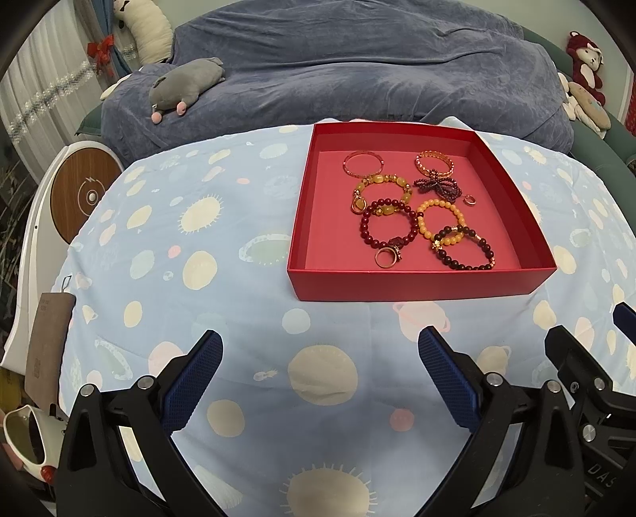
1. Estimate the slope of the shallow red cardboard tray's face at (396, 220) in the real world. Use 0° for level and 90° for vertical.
0°
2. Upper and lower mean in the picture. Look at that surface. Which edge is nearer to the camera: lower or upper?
Lower
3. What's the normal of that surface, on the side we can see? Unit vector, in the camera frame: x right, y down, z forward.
(-0.11, -0.55, -0.83)
